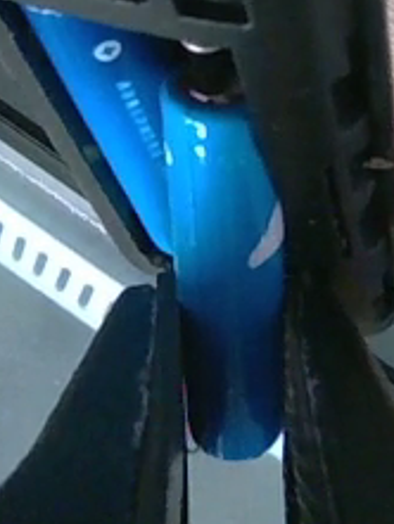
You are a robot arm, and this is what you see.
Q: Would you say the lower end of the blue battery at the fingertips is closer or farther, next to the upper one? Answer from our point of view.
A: farther
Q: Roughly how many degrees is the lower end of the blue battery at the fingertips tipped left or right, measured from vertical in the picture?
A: right by 7°
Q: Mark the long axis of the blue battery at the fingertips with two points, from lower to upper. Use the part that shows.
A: (249, 458) and (204, 69)
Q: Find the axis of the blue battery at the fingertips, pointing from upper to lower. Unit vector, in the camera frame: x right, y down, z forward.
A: x=0.11, y=0.72, z=0.69
